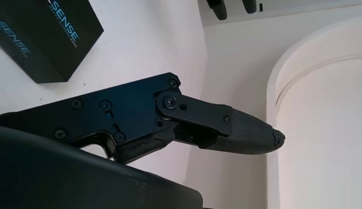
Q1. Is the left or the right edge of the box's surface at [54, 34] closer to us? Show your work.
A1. Normal (right, down, forward): x=0.94, y=0.12, z=-0.32
Result: left

